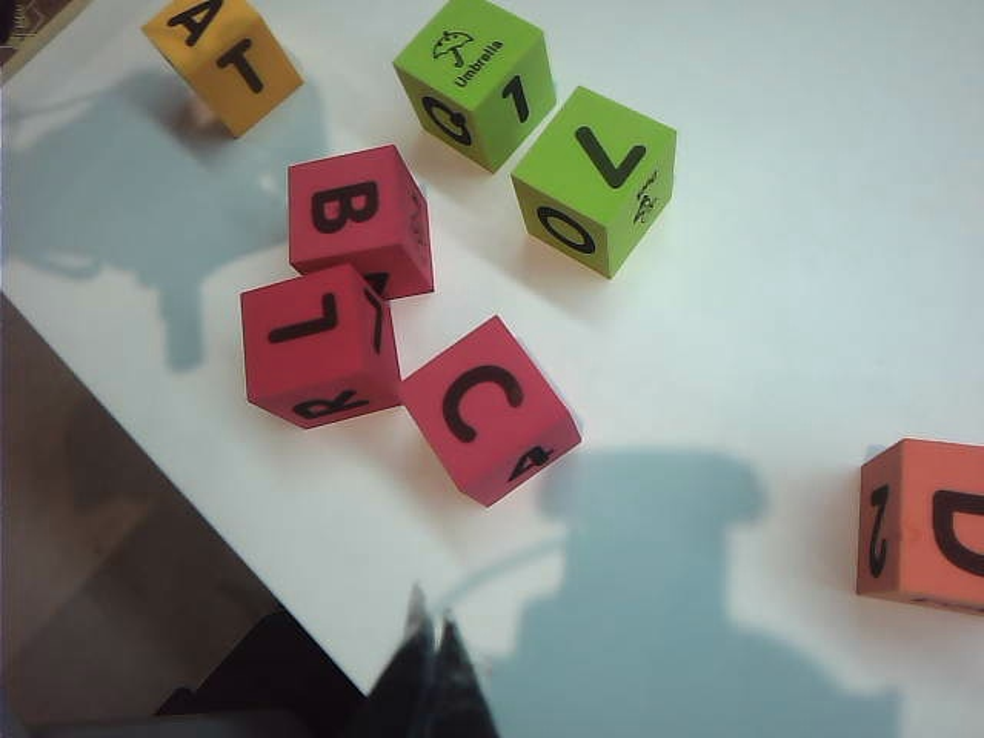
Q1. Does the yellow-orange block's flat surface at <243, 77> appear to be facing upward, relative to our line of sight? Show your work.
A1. Normal (right, down, forward): x=0.61, y=0.68, z=-0.39
Result: no

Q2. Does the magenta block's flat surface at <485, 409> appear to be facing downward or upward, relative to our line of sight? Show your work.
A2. Normal (right, down, forward): x=-0.20, y=-0.32, z=-0.93
Result: up

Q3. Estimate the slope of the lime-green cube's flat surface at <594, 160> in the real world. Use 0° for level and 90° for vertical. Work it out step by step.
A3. Normal (right, down, forward): x=-0.20, y=-0.30, z=-0.93
Up: x=-0.21, y=-0.31, z=-0.93
Result: 1°

